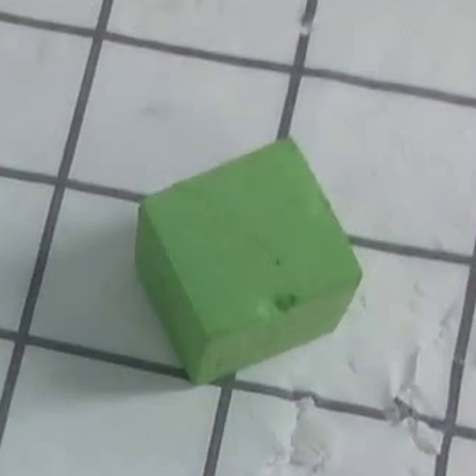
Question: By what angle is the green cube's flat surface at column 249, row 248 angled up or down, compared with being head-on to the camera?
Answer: Up by 22 degrees.

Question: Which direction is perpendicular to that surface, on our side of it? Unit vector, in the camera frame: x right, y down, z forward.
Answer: [0.09, -0.39, -0.92]

